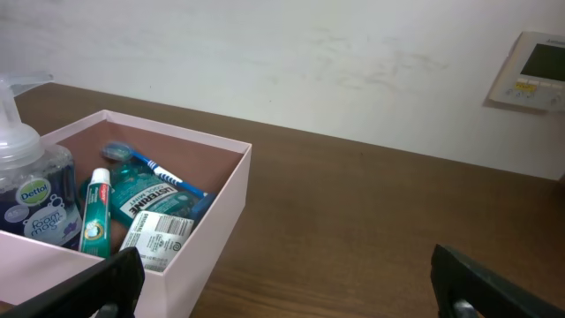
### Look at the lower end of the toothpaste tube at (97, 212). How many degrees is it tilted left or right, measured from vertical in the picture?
5 degrees left.

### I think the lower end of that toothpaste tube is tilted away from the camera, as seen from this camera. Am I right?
No.

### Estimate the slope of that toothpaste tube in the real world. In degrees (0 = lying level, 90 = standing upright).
20 degrees.

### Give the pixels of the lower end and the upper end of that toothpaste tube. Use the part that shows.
(93, 258) and (100, 168)

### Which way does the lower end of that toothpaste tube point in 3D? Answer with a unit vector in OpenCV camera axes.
(0.30, 0.77, -0.56)

